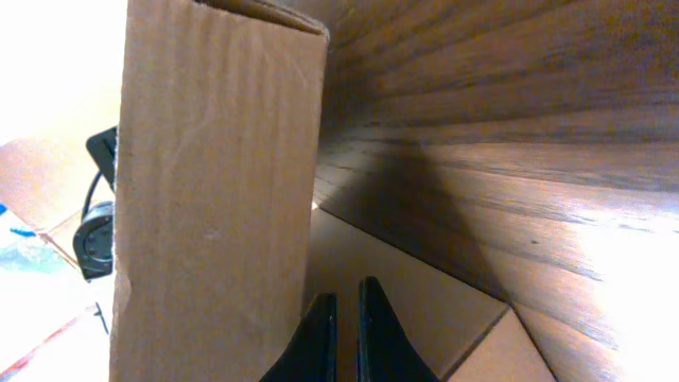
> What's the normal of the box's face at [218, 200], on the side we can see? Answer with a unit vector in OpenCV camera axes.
[0.47, 0.18, -0.86]
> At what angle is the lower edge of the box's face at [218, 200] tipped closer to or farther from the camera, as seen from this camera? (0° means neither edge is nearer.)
12° farther
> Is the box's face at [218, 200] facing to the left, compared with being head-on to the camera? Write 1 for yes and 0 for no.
0
